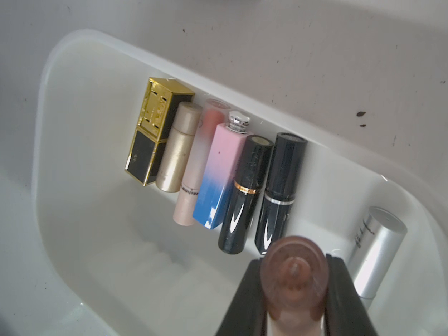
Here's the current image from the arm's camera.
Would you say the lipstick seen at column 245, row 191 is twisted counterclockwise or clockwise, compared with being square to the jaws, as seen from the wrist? CW
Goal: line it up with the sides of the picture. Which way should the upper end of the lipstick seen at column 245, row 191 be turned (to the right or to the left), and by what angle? turn it left by 16°
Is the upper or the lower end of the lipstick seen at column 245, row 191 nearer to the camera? upper
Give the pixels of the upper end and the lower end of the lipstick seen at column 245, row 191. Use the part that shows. column 261, row 136 and column 228, row 253
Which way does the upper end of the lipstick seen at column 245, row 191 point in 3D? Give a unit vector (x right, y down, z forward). x=0.22, y=-0.88, z=-0.41
